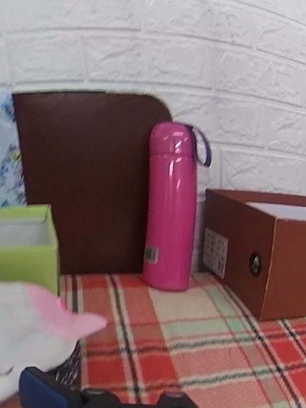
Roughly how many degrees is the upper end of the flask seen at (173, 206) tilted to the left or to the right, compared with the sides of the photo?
4 degrees to the right.
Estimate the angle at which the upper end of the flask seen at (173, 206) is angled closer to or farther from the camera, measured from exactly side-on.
2 degrees farther from the camera.
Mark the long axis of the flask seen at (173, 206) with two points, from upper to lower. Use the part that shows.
(175, 121) and (162, 290)
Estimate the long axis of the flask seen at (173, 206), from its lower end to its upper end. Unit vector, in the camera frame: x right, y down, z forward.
x=0.11, y=-0.99, z=0.04
